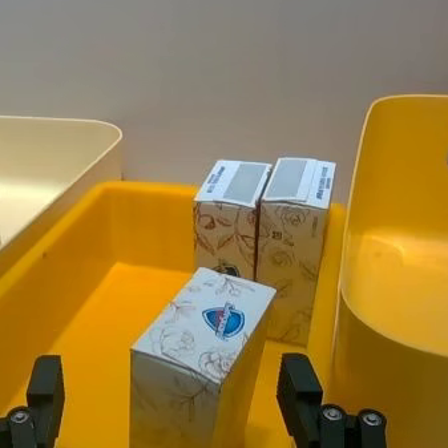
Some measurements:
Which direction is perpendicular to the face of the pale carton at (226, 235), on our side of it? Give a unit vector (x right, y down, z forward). x=-0.25, y=0.46, z=-0.85
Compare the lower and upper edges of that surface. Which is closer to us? Upper.
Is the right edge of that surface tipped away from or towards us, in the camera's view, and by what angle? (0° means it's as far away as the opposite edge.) 16° towards.
